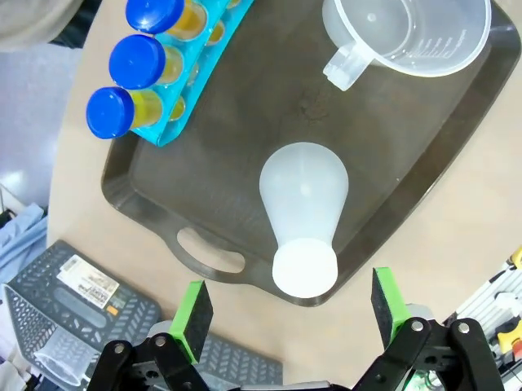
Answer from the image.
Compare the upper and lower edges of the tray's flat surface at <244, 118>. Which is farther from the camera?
lower

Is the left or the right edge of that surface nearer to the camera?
right

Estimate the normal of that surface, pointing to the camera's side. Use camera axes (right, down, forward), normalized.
[-0.12, 0.45, -0.89]

